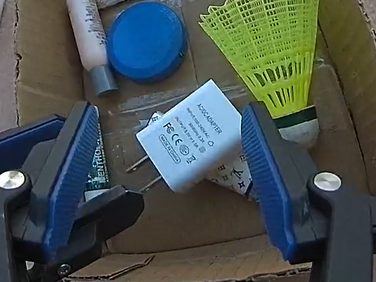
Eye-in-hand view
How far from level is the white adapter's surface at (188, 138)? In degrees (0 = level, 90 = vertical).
8°
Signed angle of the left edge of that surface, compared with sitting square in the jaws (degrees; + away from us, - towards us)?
15
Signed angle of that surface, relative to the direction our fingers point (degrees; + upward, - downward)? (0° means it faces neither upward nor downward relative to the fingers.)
42
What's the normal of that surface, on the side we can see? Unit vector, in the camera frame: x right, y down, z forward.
[-0.20, -0.13, -0.97]
